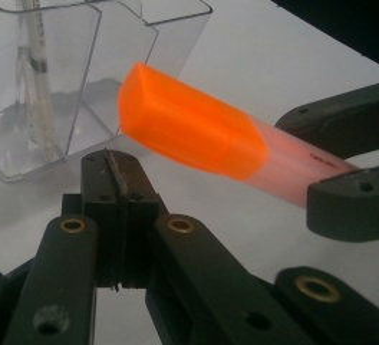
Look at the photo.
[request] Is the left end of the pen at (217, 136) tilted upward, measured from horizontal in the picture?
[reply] Yes
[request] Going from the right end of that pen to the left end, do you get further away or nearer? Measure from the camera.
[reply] Nearer
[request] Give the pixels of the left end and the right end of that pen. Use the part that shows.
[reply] (119, 93) and (339, 191)
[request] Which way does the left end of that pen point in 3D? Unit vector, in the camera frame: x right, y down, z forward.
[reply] x=-0.78, y=-0.33, z=-0.53
